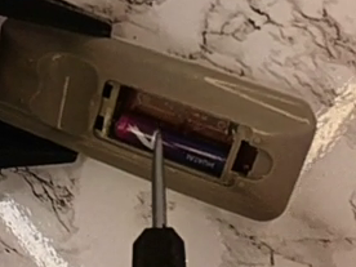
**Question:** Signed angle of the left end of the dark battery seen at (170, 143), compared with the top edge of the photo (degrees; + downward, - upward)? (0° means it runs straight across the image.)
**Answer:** -21

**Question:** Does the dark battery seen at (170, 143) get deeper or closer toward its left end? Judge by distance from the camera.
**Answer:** Deeper.

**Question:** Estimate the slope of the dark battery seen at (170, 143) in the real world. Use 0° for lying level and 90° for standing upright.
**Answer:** 2 degrees.

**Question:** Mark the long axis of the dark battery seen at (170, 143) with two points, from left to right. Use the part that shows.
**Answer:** (115, 121) and (226, 164)

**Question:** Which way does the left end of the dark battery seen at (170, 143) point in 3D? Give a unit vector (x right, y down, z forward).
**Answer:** [-0.92, -0.35, 0.16]

